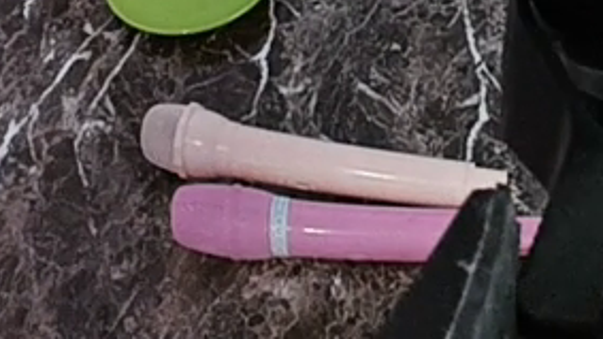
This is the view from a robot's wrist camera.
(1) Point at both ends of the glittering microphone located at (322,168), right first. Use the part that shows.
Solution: (505,191) and (141,130)
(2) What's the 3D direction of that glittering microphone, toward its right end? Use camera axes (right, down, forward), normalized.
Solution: x=0.97, y=0.14, z=-0.21
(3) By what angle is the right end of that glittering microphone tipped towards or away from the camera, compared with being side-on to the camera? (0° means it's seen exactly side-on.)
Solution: Towards the camera by 11°.
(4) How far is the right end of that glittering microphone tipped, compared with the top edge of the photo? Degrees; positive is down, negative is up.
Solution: 10
